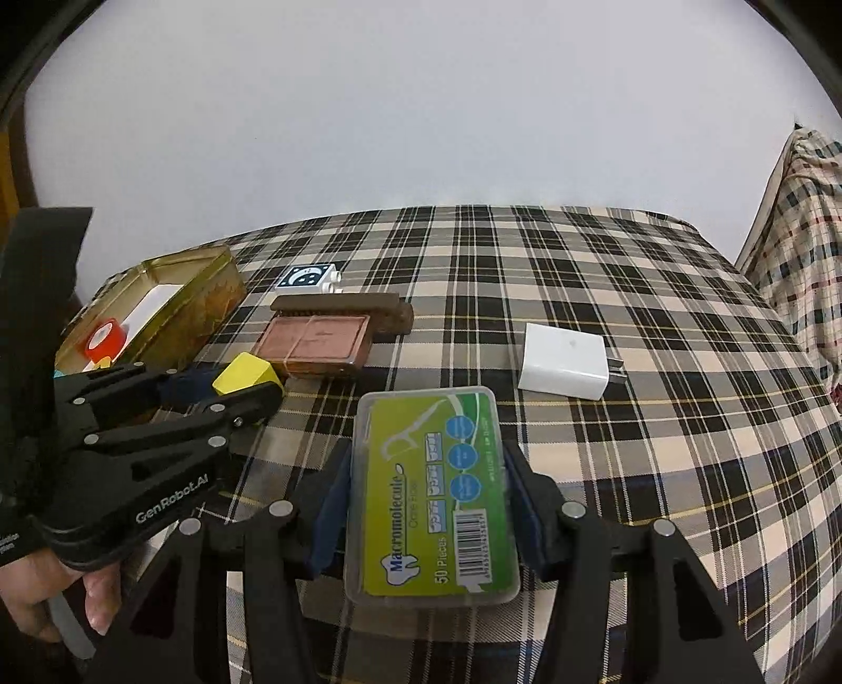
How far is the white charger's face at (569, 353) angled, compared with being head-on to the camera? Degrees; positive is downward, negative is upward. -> -43
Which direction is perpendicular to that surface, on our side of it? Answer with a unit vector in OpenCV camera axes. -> [-0.06, -0.68, -0.73]
